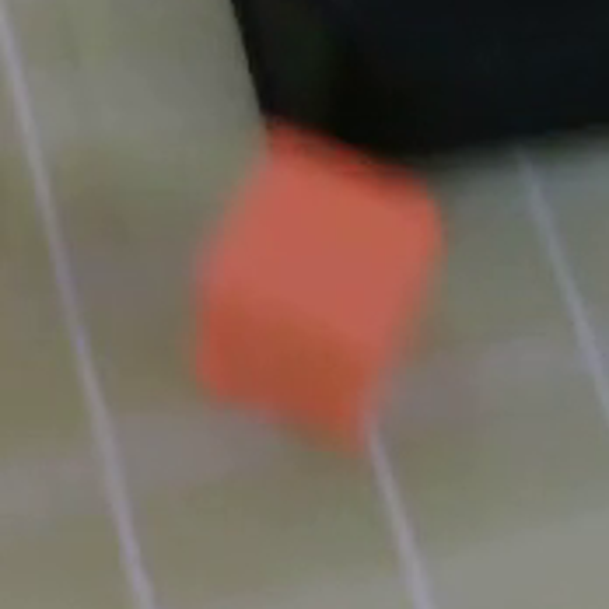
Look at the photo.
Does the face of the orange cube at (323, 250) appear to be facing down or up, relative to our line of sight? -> up
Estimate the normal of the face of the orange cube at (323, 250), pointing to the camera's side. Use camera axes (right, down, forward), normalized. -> (0.09, -0.48, -0.87)
